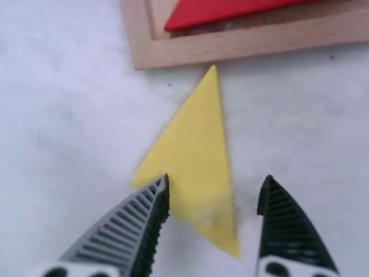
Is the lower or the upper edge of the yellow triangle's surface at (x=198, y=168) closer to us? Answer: Upper
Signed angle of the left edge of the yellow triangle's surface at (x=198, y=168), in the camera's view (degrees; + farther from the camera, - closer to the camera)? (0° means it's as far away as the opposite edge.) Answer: 3
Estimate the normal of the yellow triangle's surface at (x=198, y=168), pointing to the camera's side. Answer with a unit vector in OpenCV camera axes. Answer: [-0.10, 0.33, -0.94]
